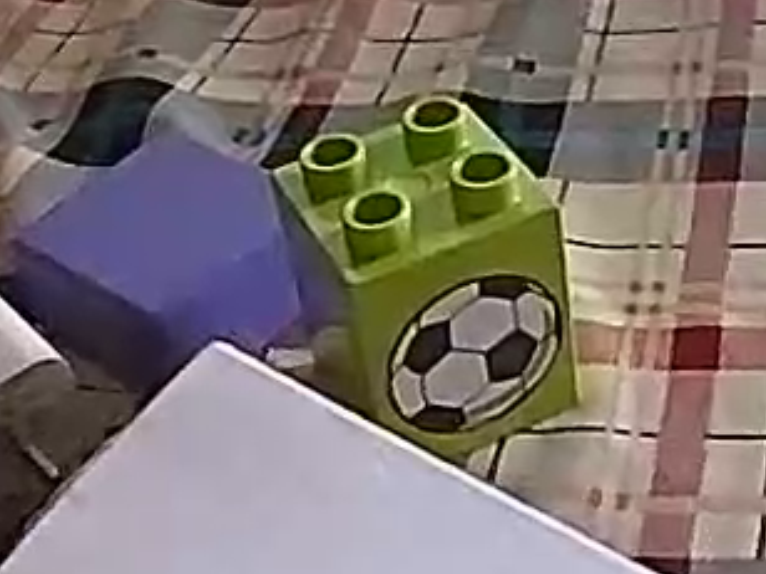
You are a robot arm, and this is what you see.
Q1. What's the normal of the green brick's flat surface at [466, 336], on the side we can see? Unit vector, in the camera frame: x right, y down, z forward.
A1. (0.37, 0.52, -0.77)

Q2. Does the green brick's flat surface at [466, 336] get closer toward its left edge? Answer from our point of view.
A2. yep

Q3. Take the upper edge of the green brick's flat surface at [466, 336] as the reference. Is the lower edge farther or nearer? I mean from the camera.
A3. farther

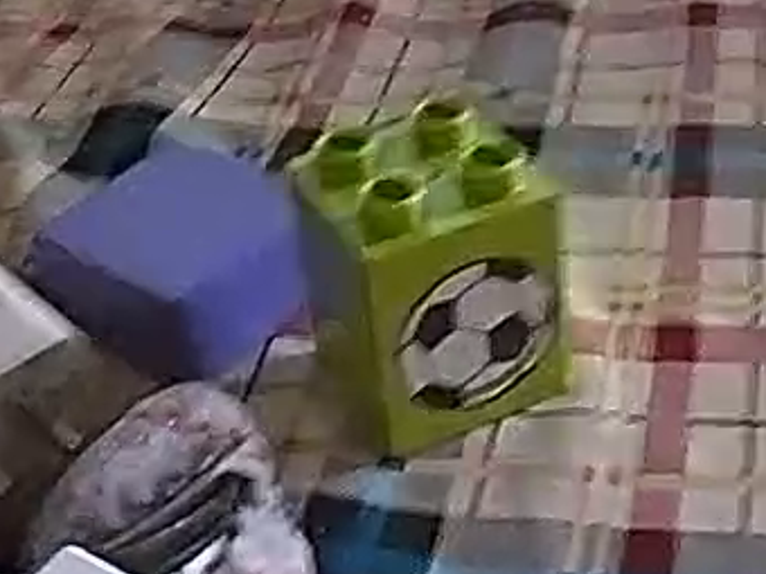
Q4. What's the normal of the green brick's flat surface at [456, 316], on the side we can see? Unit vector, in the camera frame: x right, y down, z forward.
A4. (0.40, 0.49, -0.78)

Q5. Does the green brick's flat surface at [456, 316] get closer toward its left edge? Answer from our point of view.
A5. yep

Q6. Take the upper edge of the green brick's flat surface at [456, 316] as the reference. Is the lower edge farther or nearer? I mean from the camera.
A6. farther

